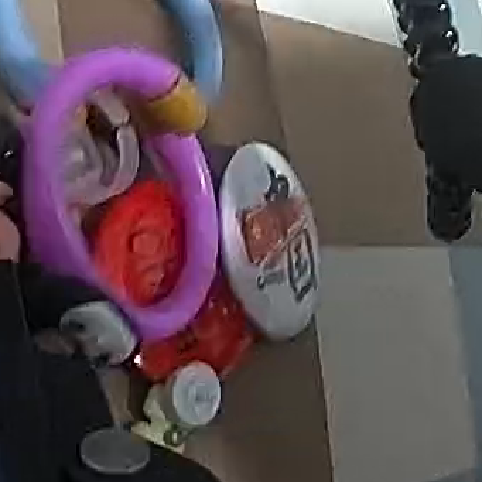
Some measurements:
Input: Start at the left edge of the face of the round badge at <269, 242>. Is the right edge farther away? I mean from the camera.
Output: Yep.
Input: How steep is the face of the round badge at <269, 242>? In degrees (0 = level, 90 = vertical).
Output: 12 deg.
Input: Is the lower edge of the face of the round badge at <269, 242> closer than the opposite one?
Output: Yep.
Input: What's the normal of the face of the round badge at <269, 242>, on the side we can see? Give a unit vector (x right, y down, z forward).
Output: (0.82, -0.20, -0.53)
